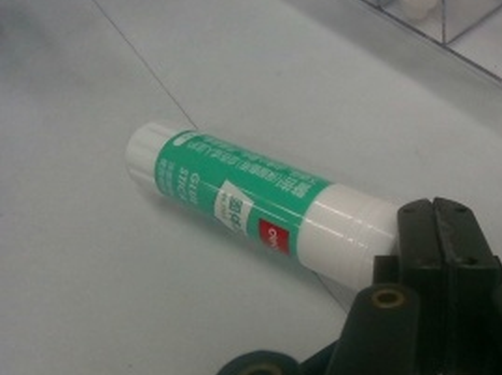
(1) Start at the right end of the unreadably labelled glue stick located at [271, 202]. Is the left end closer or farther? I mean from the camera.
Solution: Farther.
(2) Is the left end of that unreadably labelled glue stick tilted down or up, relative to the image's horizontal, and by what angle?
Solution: 24° up.
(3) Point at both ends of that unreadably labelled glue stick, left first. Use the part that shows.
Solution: [130, 140] and [390, 255]
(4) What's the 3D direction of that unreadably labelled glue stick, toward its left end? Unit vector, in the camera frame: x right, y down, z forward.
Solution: [-0.73, -0.33, 0.60]
